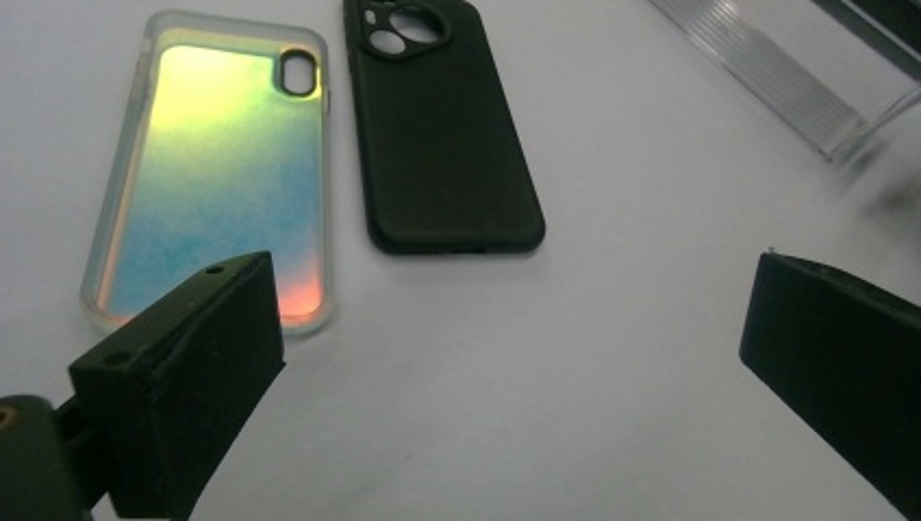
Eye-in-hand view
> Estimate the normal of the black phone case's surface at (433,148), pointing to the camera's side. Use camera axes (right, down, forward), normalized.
[0.29, -0.46, -0.84]
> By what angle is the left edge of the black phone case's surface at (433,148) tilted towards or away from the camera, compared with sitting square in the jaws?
17 degrees towards
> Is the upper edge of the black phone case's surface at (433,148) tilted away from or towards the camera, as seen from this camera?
Away
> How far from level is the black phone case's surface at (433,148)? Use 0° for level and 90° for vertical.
0 degrees
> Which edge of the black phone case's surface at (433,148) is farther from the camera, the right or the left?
Right
